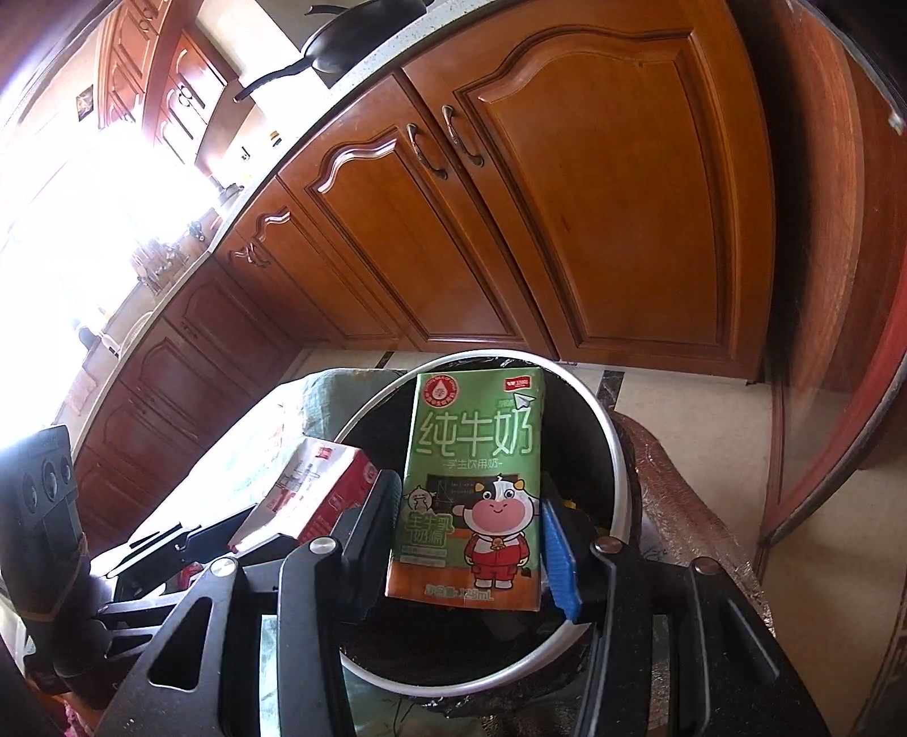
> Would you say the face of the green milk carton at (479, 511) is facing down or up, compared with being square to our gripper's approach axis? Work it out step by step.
Normal (right, down, forward): (-0.21, -0.48, -0.85)
Fingers: (0.02, -0.20, 0.98)
Result: up
